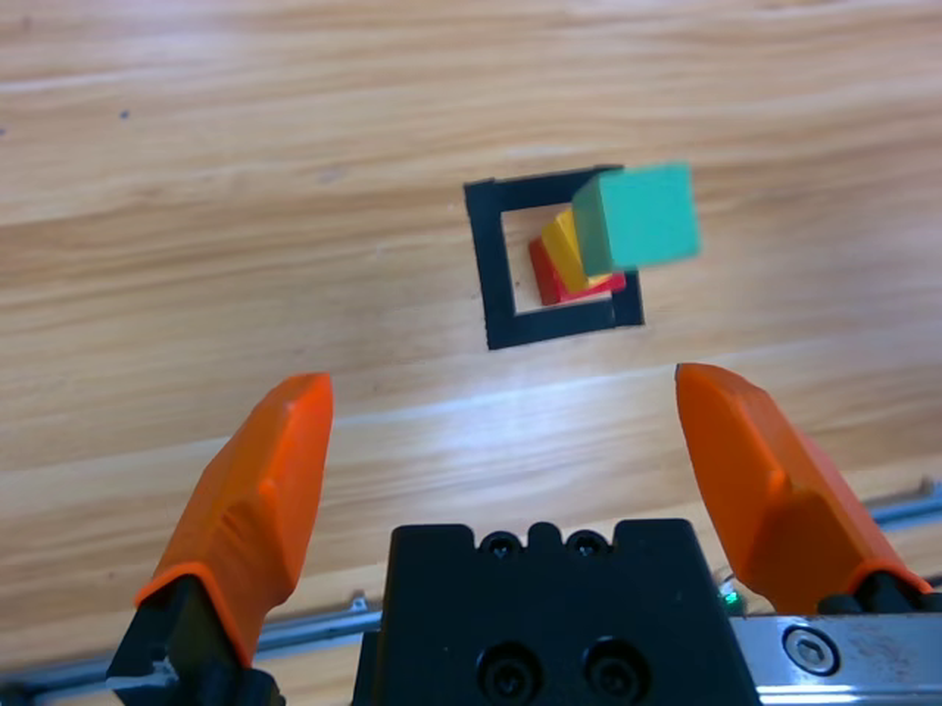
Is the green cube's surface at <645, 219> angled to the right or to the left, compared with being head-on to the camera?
To the right
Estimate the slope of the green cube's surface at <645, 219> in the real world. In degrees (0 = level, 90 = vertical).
4°
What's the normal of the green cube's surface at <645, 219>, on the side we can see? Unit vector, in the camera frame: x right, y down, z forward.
[0.08, 0.09, -0.99]
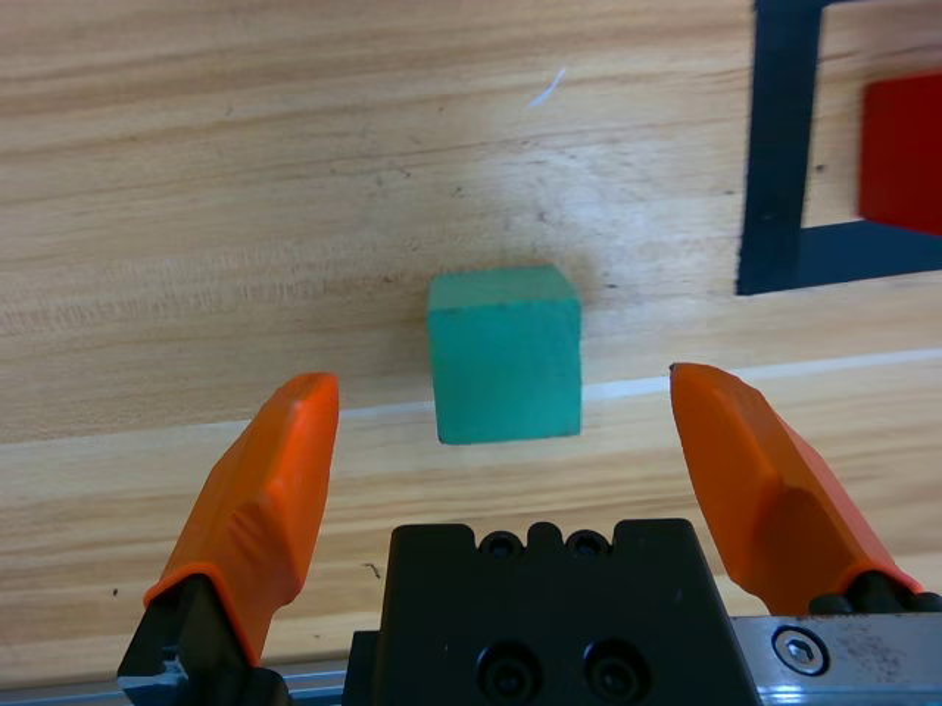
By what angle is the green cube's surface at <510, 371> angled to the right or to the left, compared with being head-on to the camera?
6° to the right
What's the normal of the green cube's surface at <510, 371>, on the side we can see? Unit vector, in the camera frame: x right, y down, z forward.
[0.03, 0.34, -0.94]
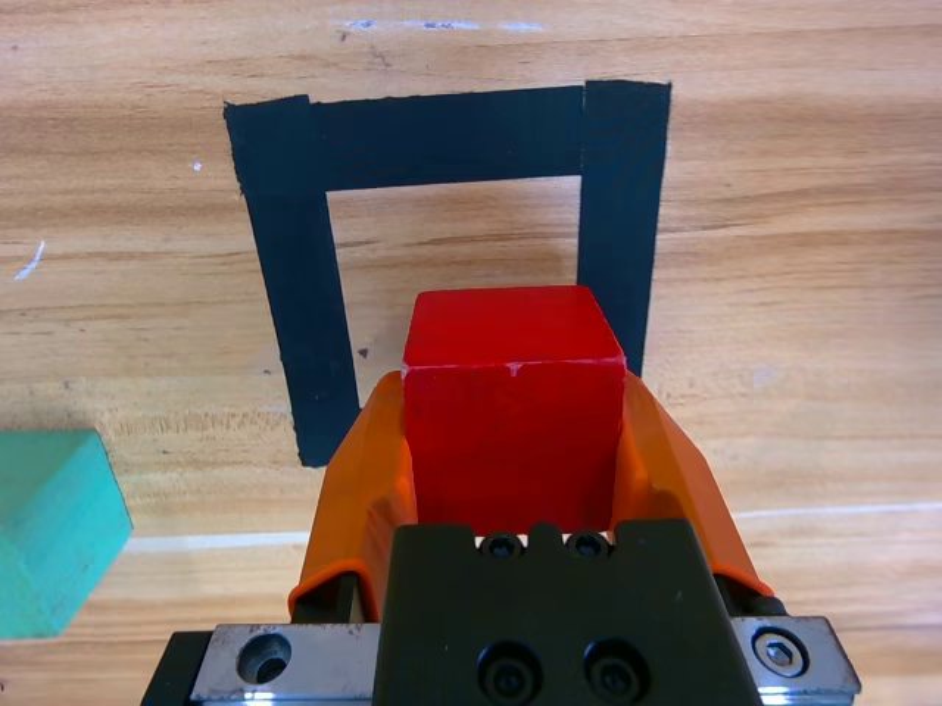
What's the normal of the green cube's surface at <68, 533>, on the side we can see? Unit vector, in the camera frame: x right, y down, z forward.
[1.00, -0.03, 0.01]
